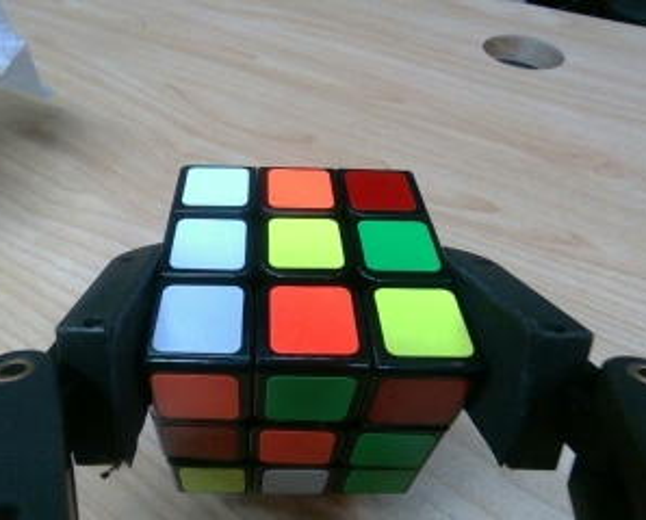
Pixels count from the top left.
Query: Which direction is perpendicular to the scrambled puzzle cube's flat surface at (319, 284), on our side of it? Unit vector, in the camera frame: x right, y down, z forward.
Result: (0.12, -0.68, -0.72)
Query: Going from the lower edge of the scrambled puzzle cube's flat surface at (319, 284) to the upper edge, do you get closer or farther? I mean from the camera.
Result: Farther
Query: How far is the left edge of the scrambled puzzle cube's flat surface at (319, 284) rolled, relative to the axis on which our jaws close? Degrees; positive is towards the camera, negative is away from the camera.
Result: 0
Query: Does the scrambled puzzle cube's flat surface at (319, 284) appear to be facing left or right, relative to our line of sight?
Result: Right
